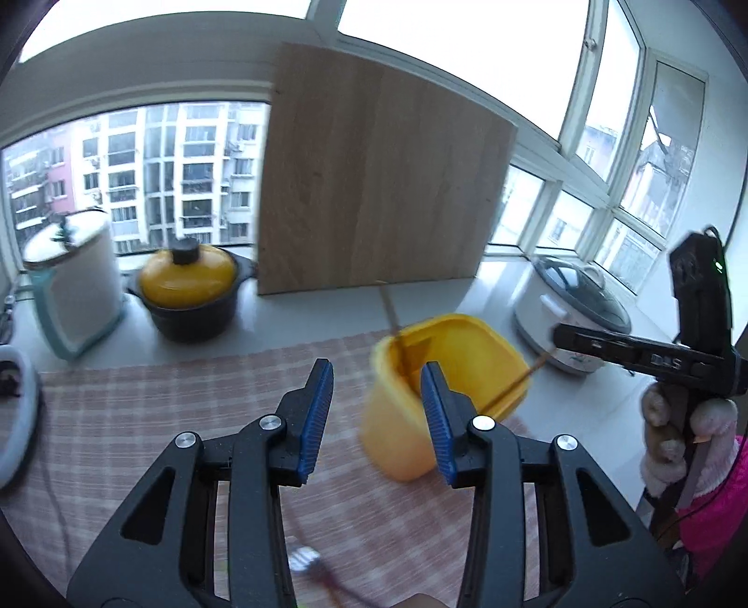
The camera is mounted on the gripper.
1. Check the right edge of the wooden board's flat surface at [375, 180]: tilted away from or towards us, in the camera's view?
away from us
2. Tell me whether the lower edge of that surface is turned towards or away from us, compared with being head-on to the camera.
away from us
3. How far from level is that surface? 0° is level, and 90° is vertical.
83°
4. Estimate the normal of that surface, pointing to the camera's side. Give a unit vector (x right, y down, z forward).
[0.48, 0.51, -0.72]
